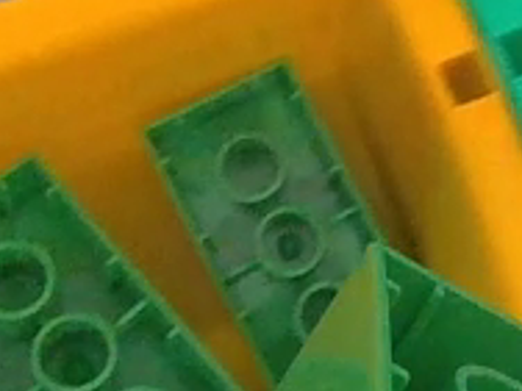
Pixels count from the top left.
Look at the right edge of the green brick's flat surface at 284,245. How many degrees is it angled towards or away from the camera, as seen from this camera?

3 deg towards

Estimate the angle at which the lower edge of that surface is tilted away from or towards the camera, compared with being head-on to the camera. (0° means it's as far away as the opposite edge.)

3 deg towards

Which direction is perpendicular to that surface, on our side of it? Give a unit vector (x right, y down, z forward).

(-0.07, -0.10, -0.99)

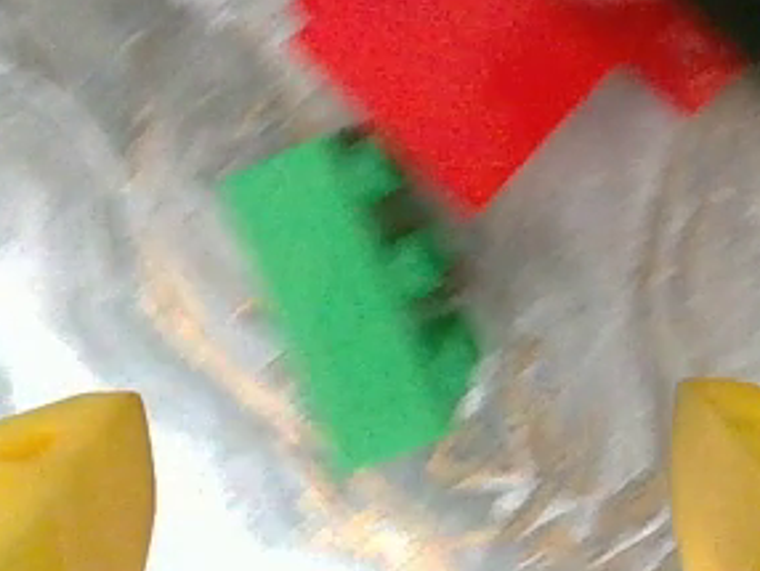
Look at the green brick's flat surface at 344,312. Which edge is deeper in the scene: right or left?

left

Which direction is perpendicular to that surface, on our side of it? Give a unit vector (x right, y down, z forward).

(-0.21, 0.20, -0.96)

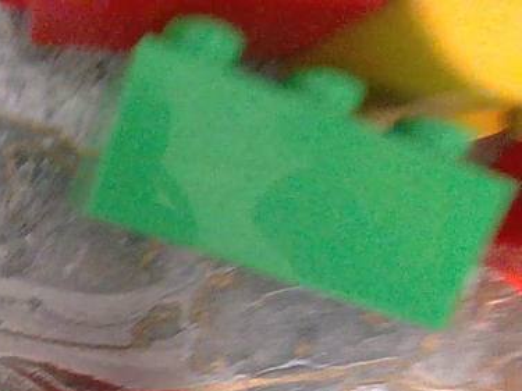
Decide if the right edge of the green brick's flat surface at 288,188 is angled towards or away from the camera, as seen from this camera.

away

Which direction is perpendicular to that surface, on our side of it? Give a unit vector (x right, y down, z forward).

(0.38, 0.05, -0.92)

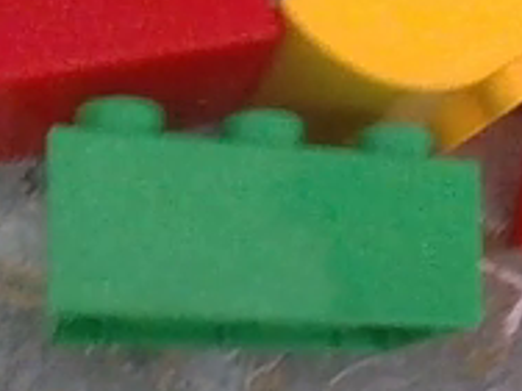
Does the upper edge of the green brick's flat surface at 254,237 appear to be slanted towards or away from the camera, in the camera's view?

away

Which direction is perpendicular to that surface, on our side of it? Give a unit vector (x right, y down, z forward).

(0.22, -0.22, -0.95)

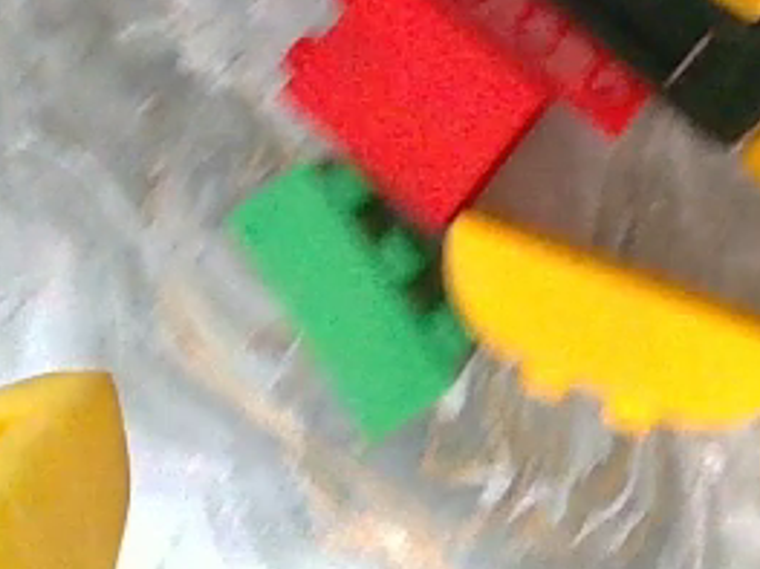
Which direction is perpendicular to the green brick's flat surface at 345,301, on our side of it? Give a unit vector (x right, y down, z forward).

(-0.21, 0.12, -0.97)

